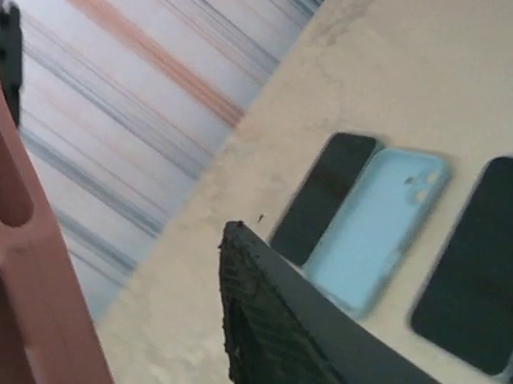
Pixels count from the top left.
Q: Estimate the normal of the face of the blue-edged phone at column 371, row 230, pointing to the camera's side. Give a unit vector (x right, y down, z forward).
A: x=-0.67, y=-0.51, z=-0.53
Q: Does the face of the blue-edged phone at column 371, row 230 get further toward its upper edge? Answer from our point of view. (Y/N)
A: Y
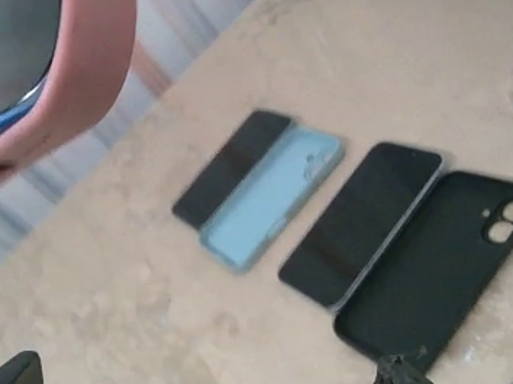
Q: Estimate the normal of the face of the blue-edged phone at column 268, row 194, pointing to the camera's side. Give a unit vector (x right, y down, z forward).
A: x=-0.51, y=-0.60, z=-0.62
